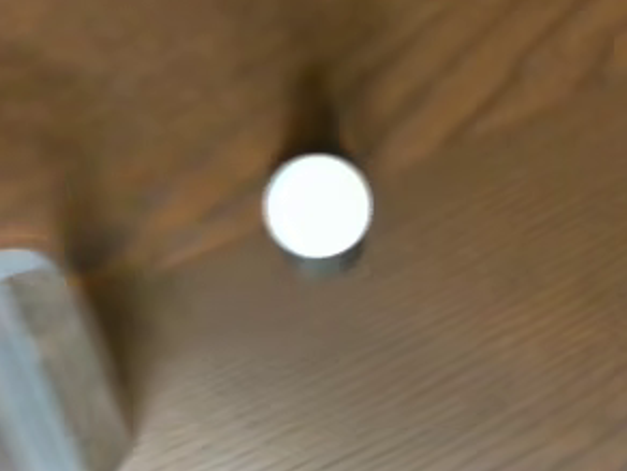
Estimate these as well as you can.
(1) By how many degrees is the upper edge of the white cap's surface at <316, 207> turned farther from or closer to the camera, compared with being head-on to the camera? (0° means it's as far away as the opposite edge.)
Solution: 2 degrees closer
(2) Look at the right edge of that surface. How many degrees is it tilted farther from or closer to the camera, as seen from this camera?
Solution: 2 degrees farther
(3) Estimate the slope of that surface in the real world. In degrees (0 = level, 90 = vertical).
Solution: 3 degrees
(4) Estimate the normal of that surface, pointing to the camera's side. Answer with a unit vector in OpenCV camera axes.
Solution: [0.02, 0.08, -1.00]
